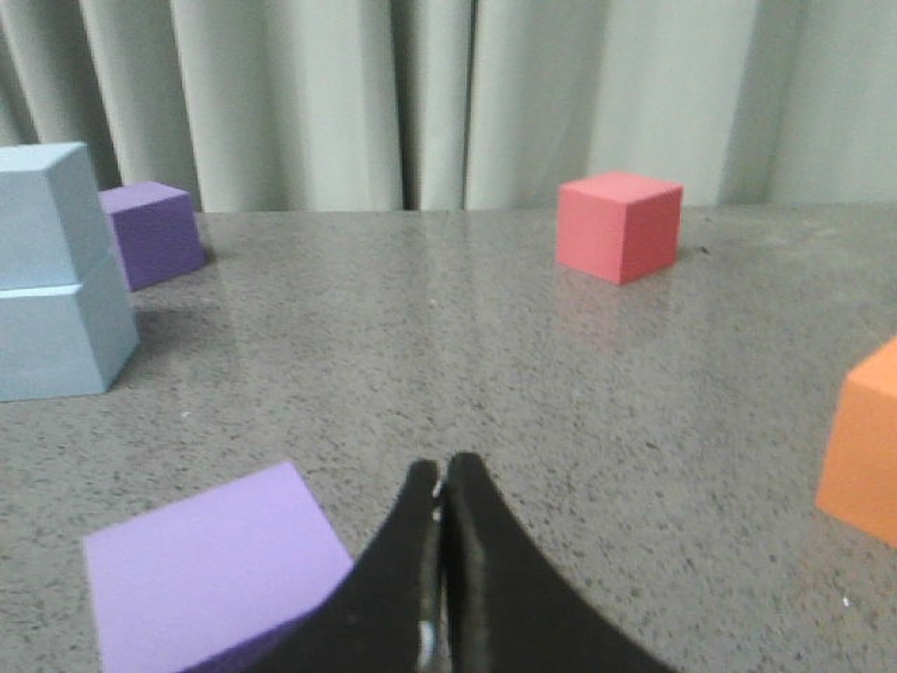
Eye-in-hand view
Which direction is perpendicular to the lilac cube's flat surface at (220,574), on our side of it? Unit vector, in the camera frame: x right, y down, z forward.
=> (-0.04, -0.88, -0.47)
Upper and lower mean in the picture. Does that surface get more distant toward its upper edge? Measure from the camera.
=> Yes.
